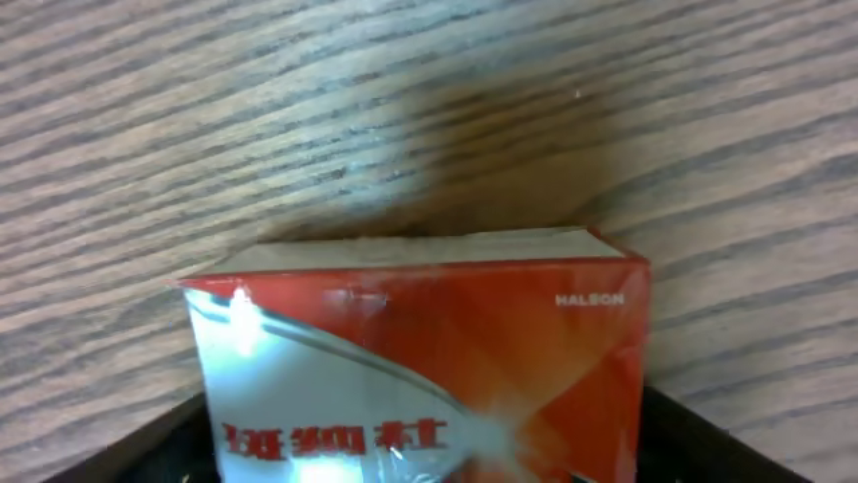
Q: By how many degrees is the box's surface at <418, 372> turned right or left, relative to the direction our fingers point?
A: 2° left
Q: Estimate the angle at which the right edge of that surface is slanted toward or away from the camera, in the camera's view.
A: 3° toward the camera
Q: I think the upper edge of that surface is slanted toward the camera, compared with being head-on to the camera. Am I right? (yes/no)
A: yes
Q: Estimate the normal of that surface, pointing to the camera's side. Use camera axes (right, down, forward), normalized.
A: (-0.03, 0.20, -0.98)
